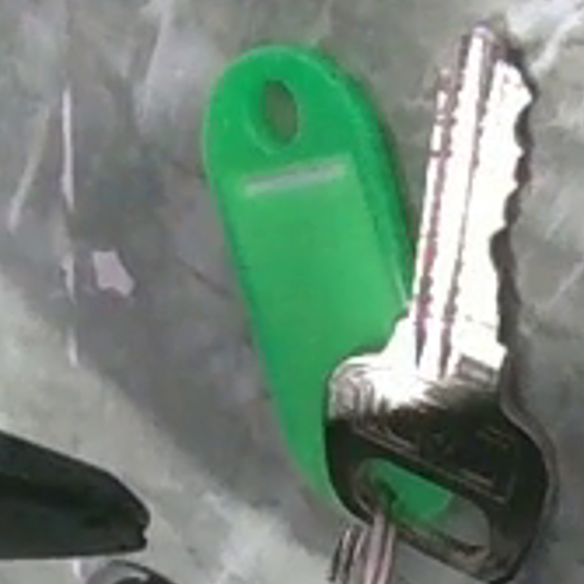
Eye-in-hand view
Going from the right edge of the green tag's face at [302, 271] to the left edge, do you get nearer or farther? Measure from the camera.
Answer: Farther
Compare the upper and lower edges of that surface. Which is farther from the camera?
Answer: Lower
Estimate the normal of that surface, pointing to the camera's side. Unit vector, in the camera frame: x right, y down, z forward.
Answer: (-0.65, 0.38, -0.66)
